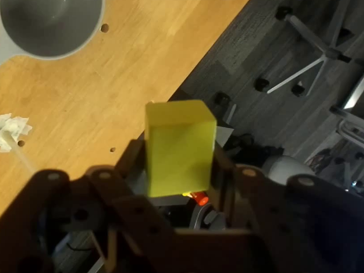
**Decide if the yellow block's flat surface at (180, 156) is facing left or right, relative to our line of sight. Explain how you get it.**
Normal (right, down, forward): [0.29, 0.41, -0.87]
Result: Right

